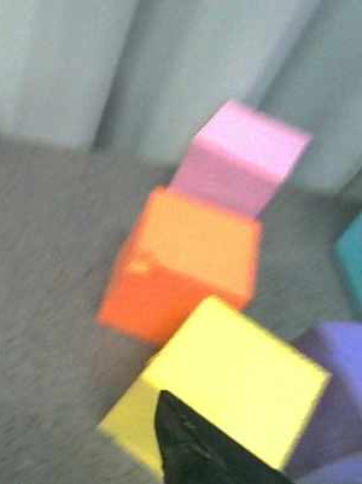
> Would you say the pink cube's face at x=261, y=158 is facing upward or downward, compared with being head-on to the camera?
Upward
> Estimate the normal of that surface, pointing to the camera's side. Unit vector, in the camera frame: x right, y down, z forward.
[0.36, -0.63, -0.69]
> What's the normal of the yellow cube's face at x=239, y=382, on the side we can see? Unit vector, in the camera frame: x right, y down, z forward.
[0.36, -0.67, -0.65]
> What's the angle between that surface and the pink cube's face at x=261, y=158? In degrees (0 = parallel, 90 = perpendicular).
3°
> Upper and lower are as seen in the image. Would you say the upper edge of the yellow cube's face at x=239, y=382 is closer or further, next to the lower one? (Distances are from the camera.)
Further
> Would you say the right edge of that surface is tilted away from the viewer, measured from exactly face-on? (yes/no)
Yes
